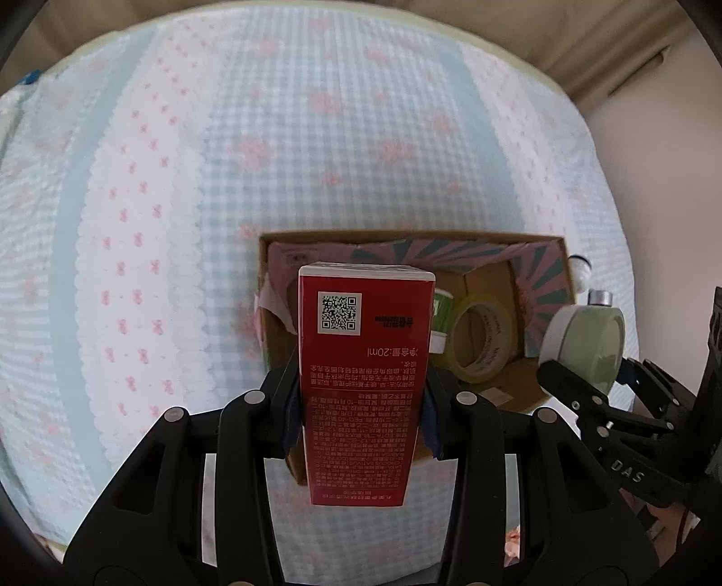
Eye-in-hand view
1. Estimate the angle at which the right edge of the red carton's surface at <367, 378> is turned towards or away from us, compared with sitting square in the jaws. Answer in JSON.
{"direction": "away", "degrees": 1}
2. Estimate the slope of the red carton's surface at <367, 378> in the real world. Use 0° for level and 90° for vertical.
17°
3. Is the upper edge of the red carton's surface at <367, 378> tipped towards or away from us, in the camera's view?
towards
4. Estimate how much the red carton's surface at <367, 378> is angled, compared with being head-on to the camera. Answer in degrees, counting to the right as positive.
3
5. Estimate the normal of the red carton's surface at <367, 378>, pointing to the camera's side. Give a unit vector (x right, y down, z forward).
x=0.03, y=0.11, z=-0.99
